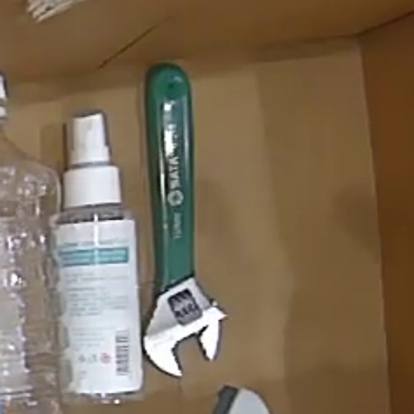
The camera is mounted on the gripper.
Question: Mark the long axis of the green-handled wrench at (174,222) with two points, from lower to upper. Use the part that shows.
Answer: (185,374) and (162,65)

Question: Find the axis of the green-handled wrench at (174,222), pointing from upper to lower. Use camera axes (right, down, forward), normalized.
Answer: x=0.10, y=1.00, z=0.01

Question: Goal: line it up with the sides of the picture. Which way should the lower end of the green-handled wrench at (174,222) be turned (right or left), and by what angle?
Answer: turn it left by 4 degrees

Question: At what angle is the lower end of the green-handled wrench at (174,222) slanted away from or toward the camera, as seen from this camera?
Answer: away by 1 degree

